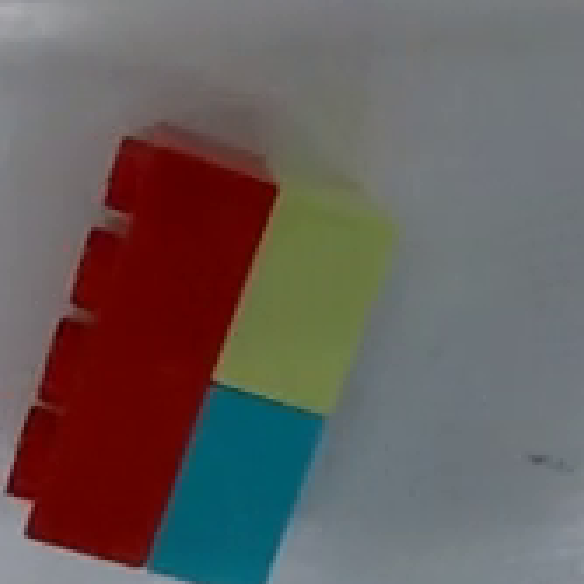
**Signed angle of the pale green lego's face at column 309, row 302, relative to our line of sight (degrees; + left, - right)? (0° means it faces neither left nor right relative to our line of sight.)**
-8

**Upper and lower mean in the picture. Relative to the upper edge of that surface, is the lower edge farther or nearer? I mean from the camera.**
Farther

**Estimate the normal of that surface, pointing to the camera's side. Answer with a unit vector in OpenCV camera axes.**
(0.13, 0.22, -0.97)

